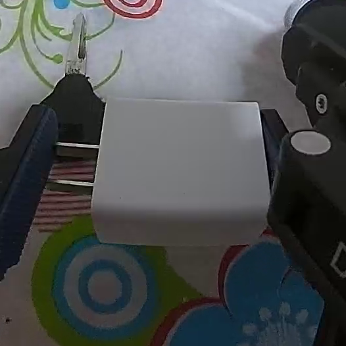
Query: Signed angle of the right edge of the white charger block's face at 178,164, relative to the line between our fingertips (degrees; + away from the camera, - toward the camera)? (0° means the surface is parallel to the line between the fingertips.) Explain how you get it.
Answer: Normal (right, down, forward): [0.05, -0.42, -0.91]
Line between the fingertips: [1.00, -0.01, 0.07]
Result: -1
